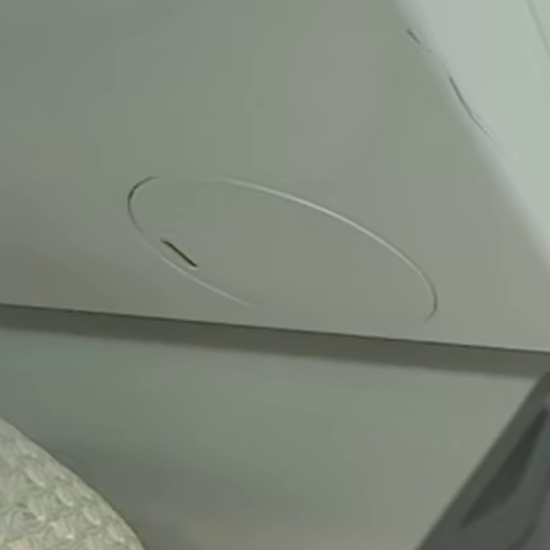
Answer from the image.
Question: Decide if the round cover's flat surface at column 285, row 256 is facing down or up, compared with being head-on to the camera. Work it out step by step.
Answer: Normal (right, down, forward): [-0.36, 0.86, -0.37]
Result: Down.

